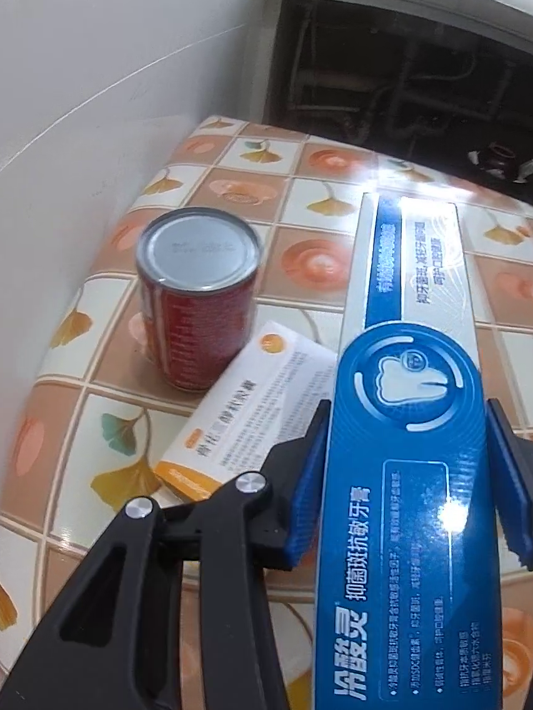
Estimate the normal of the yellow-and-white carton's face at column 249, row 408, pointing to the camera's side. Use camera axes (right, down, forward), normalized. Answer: [-0.01, -0.60, -0.80]
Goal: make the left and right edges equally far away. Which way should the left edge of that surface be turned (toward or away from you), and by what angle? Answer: turn it 4° toward me
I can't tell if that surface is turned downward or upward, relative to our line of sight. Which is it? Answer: upward
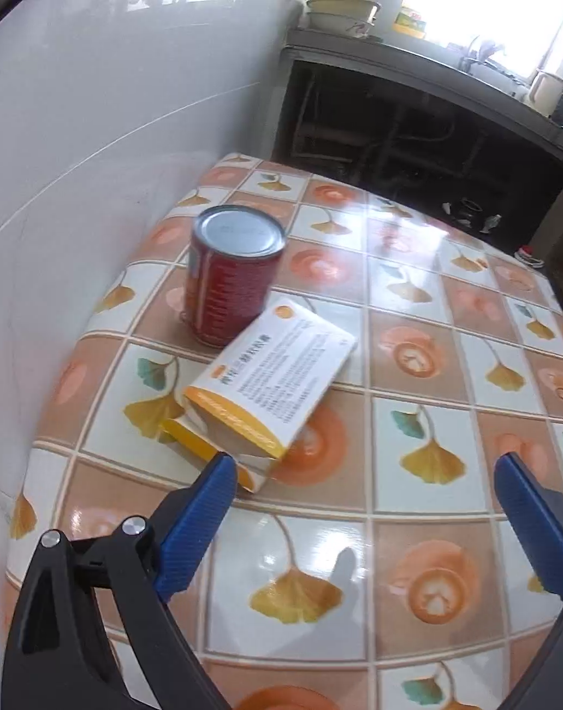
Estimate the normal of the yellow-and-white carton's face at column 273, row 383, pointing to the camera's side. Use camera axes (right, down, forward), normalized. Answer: [0.14, -0.62, -0.78]
